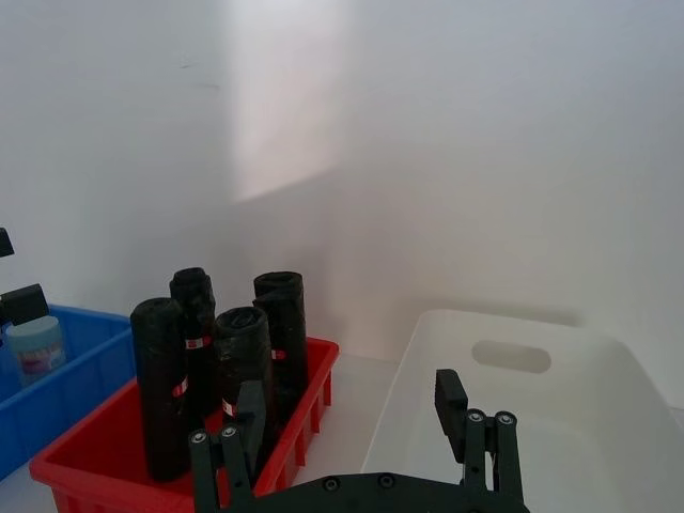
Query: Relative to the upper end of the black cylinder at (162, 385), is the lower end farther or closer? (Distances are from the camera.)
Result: Farther.
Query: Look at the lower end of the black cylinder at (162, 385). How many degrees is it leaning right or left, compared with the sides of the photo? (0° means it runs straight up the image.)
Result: Right by 5 deg.
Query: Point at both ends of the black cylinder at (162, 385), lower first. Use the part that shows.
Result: (171, 480) and (154, 298)
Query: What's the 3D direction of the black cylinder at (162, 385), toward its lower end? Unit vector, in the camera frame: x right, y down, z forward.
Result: [-0.05, 0.96, 0.29]
